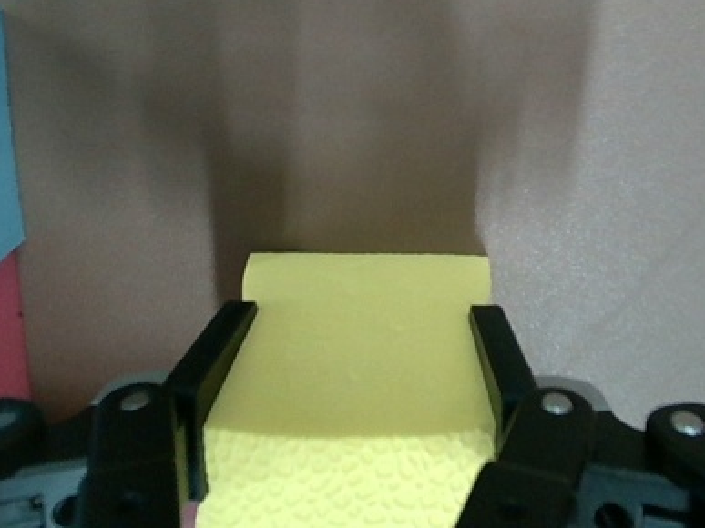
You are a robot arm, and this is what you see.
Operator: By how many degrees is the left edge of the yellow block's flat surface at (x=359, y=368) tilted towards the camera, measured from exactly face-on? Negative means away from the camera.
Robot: 0
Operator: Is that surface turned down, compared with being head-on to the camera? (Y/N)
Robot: N
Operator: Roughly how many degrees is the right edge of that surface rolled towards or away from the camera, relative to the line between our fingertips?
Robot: away by 3°
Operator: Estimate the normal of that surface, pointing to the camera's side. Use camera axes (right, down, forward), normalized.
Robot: [-0.01, -0.82, -0.57]
